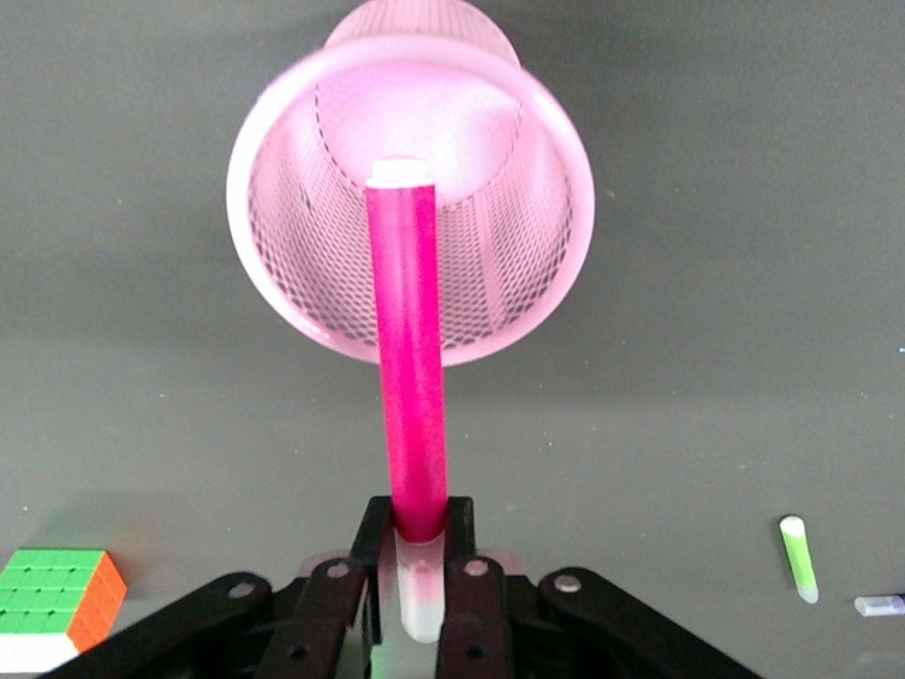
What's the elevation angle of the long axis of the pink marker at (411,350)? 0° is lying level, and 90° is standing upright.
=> 18 degrees
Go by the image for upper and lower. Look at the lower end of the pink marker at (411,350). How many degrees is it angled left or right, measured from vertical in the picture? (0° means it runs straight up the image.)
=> 3 degrees right
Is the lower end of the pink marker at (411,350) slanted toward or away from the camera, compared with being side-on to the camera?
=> Away from the camera
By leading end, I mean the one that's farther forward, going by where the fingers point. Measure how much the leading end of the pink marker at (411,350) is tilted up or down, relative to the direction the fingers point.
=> 74 degrees down
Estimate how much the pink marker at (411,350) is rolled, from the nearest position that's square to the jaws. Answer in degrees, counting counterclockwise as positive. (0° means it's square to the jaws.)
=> 0
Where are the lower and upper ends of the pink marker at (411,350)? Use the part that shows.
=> (422,542) and (401,158)
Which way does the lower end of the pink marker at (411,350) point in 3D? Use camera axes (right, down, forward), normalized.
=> x=0.02, y=0.93, z=0.36
